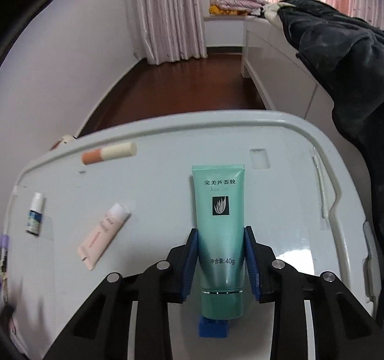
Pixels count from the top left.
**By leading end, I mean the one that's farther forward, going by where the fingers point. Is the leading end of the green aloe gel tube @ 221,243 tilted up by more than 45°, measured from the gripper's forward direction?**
Yes.

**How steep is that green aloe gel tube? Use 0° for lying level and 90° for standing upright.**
10°.

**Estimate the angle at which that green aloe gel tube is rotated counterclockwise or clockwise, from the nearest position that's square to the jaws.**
0°.

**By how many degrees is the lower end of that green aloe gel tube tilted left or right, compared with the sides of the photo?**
0°.

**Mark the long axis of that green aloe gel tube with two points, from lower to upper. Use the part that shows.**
221,319 and 222,164

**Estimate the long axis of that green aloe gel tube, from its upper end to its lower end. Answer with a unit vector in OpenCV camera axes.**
(-0.06, 0.94, -0.34)

